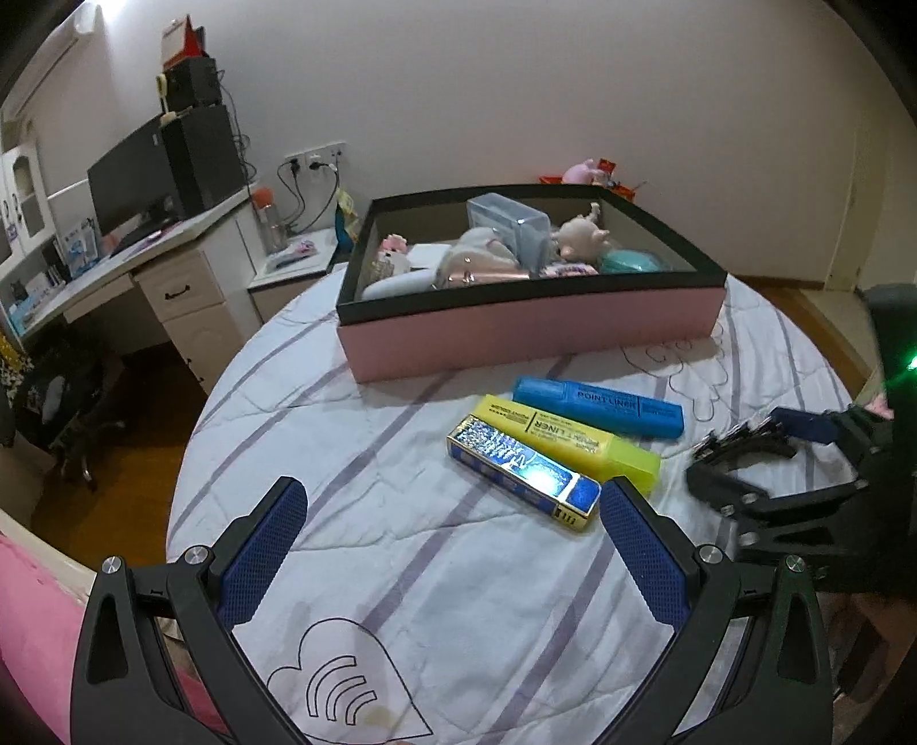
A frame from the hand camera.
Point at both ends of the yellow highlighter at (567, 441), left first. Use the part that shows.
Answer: (475, 403) and (658, 477)
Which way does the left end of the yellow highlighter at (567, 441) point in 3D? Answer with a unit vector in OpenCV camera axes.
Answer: (-0.84, -0.32, 0.44)
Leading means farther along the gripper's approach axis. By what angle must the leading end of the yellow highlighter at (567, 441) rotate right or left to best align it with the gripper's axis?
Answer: Turn it right by 57 degrees.
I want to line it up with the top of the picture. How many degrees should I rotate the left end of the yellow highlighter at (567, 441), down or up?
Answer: Turn it down by 22 degrees.
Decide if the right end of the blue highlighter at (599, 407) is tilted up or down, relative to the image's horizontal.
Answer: Down.
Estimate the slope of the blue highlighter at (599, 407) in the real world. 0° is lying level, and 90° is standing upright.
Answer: 3 degrees.
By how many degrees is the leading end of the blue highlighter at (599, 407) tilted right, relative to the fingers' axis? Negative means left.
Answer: -71
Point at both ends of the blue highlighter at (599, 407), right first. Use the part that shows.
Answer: (684, 427) and (514, 386)
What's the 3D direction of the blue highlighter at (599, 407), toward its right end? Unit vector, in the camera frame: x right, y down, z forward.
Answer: (0.94, 0.22, -0.25)
